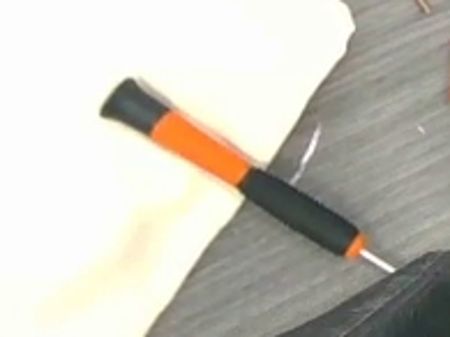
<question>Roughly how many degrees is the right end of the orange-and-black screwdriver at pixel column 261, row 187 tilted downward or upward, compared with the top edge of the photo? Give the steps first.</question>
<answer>Ends: right column 394, row 270; left column 113, row 93
Result: 32 deg downward</answer>
